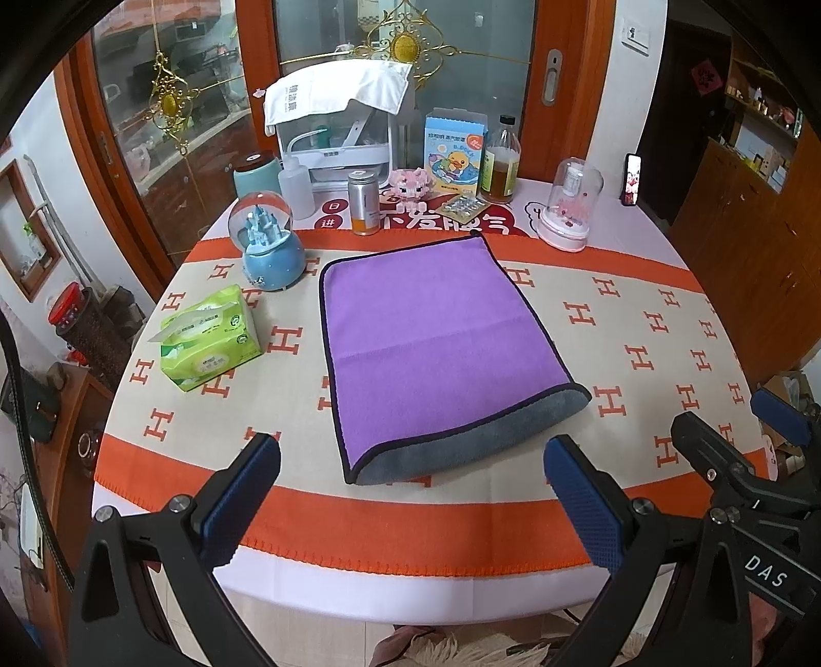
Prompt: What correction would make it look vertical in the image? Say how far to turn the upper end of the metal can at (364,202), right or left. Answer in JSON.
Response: {"turn": "right", "degrees": 3}

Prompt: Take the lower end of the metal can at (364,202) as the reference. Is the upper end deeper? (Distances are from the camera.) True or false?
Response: false

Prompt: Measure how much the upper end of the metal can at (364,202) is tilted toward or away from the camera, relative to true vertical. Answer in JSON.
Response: {"direction": "away", "degrees": 7}

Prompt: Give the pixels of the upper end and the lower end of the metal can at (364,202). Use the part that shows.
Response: (362,169) and (366,235)

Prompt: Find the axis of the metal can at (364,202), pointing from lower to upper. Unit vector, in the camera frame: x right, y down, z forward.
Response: x=0.02, y=-0.70, z=-0.71

